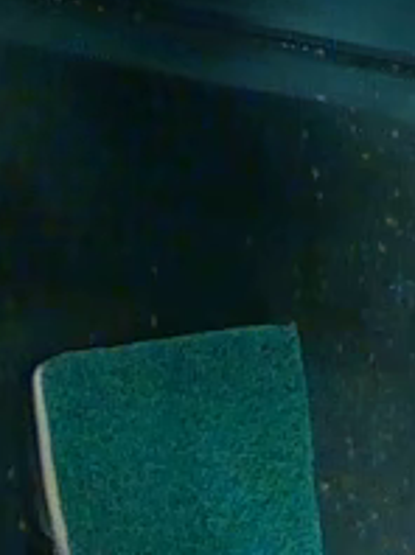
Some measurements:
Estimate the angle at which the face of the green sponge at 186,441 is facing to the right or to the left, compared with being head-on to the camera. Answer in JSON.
{"direction": "right", "degrees": 9}
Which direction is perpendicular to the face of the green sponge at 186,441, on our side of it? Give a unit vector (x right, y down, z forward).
(0.18, -0.22, -0.96)
